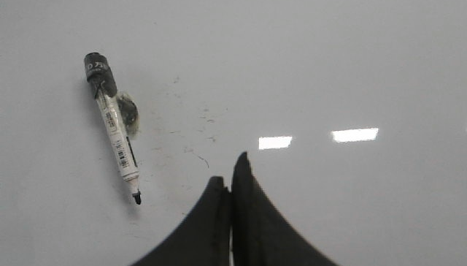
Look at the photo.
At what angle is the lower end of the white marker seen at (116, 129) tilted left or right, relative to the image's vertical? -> 17° right
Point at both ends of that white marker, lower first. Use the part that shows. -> (139, 203) and (92, 52)
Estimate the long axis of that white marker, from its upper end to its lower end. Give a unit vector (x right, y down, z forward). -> (0.32, 0.94, -0.05)
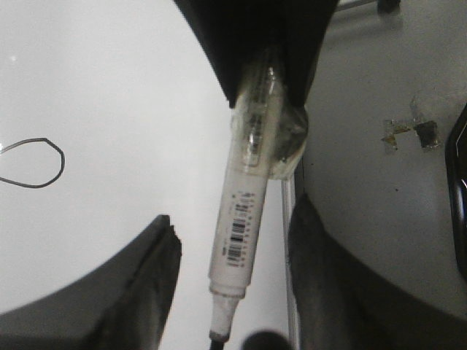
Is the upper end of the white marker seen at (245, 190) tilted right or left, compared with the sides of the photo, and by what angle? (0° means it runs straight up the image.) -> 9° right
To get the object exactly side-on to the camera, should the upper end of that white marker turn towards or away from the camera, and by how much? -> Turn it 2° towards the camera
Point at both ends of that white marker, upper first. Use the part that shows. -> (266, 49) and (222, 342)
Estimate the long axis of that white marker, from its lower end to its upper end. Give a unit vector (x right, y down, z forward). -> (0.15, -0.99, 0.06)
